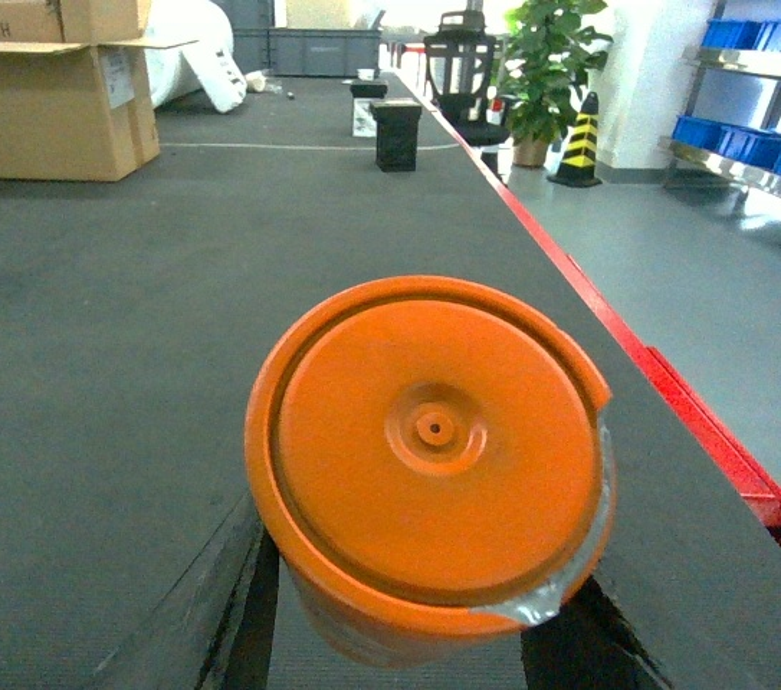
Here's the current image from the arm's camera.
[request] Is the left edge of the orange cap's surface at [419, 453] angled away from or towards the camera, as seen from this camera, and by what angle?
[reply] 7° towards
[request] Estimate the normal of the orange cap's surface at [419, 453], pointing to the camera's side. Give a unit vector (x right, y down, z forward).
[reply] x=0.07, y=-0.20, z=-0.98
